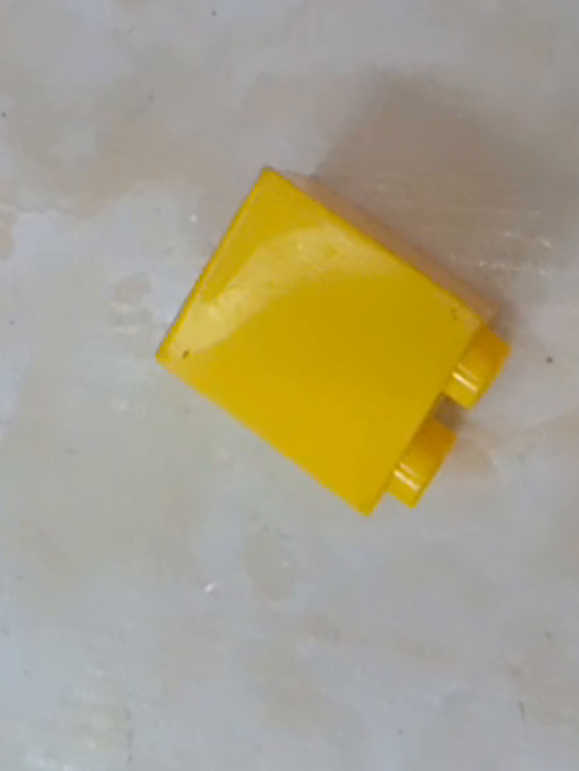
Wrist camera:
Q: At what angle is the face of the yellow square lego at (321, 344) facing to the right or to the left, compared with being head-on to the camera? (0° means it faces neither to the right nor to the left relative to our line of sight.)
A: To the left by 13 degrees.
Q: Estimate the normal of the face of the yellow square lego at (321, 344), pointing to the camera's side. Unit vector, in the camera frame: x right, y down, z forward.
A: x=-0.25, y=0.09, z=-0.97
